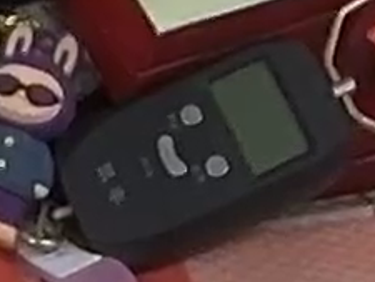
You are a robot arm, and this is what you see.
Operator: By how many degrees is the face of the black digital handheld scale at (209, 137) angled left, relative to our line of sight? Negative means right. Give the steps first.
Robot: Normal (right, down, forward): [0.00, -0.37, -0.93]
Result: -1
